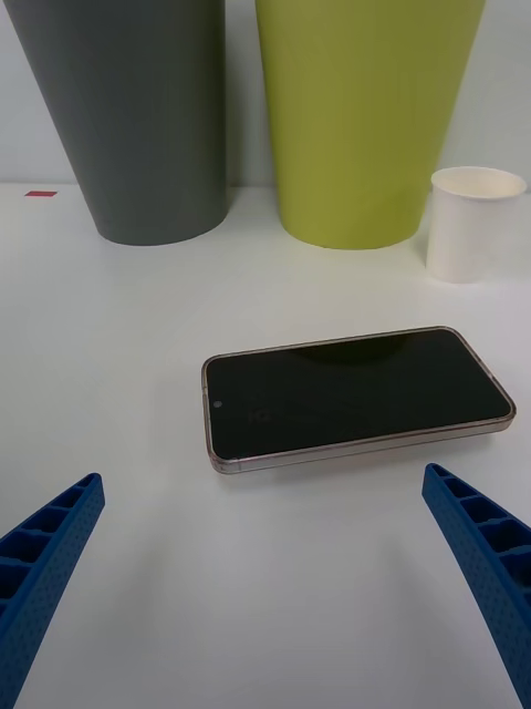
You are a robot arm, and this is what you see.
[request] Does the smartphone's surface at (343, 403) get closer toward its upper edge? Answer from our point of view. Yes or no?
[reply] No
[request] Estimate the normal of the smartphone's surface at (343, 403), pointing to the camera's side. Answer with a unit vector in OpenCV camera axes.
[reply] x=-0.03, y=-0.74, z=-0.67
